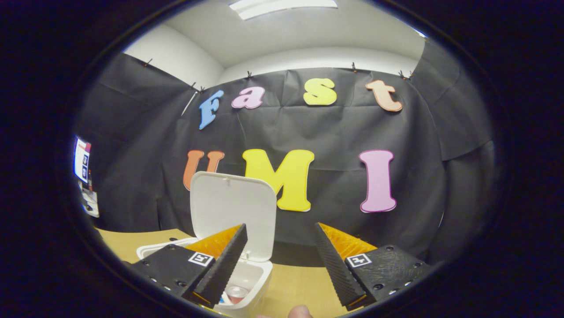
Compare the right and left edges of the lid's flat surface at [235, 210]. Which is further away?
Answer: the left edge
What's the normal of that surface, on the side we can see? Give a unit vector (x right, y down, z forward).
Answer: (-0.18, -0.14, -0.97)
